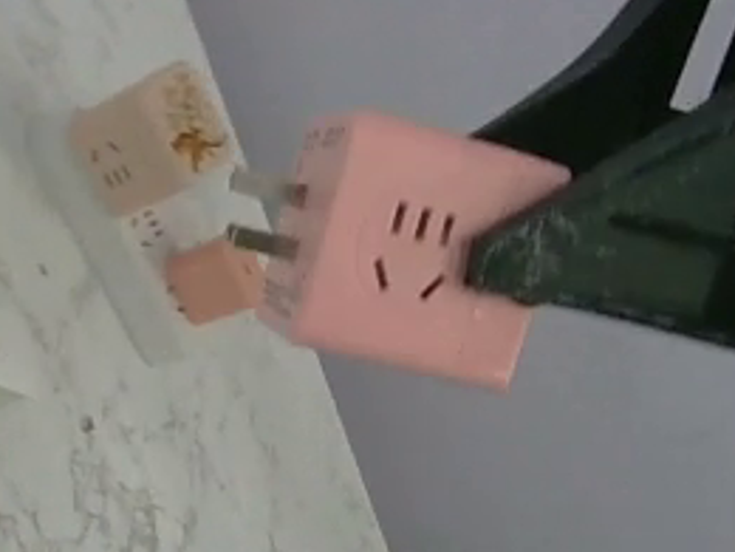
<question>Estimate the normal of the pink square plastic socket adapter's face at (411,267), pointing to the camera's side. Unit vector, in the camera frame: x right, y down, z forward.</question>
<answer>[0.23, 0.15, -0.96]</answer>
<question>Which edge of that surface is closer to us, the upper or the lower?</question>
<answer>Upper</answer>
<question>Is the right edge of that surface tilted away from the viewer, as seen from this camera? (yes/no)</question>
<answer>Yes</answer>
